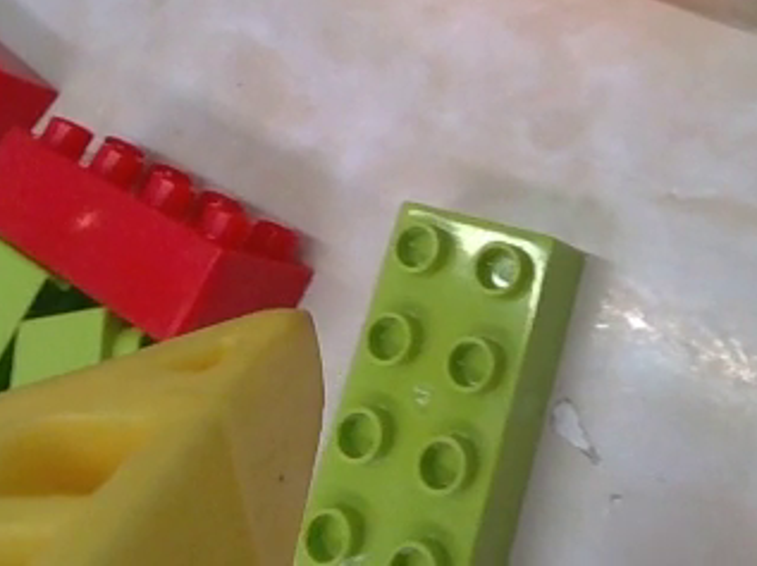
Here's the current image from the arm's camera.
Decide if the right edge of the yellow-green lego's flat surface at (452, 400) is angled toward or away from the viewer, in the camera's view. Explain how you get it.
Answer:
Normal (right, down, forward): [-0.44, -0.13, -0.89]
Result: toward
